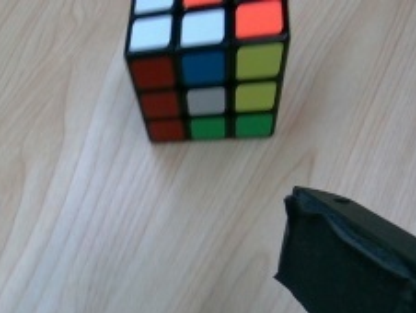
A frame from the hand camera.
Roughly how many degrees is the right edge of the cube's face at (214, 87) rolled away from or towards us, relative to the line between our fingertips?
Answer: towards by 7°
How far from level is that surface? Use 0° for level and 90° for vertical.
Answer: 86°
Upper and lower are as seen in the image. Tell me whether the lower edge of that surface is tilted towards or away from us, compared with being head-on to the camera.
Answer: away
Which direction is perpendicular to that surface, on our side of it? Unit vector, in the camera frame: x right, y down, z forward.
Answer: (0.00, 0.82, -0.58)
